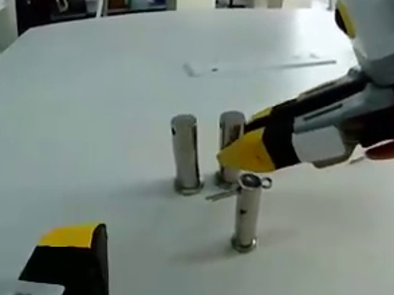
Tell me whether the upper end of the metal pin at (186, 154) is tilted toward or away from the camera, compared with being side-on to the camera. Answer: Toward
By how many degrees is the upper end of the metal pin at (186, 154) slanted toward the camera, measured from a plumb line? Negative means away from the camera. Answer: -2
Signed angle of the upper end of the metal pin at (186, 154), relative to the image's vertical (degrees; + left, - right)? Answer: 4
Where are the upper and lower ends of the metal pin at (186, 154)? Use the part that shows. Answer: (183, 114) and (189, 194)
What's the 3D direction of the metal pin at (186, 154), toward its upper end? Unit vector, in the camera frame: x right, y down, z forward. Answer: x=-0.02, y=-0.82, z=-0.57
